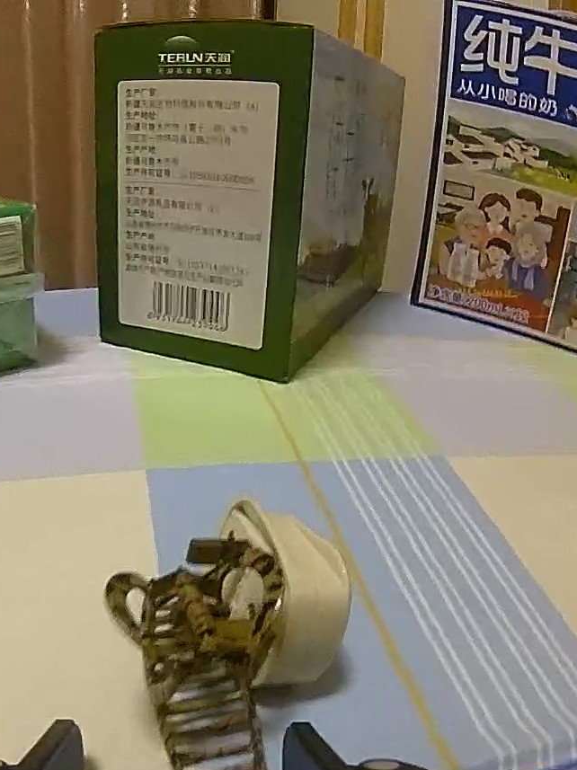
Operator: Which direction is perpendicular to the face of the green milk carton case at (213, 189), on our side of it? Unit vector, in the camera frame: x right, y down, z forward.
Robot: [-0.32, 0.34, -0.89]
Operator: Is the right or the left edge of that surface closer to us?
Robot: Right
